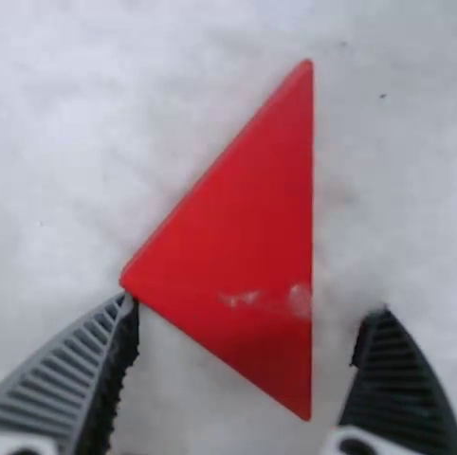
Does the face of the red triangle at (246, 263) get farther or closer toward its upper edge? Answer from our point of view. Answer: Closer.
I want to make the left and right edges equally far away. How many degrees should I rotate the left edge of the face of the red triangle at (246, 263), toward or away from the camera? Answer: Turn it 8 degrees away from the camera.
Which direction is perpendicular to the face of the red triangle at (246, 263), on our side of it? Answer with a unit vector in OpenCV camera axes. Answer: x=0.09, y=0.31, z=-0.95
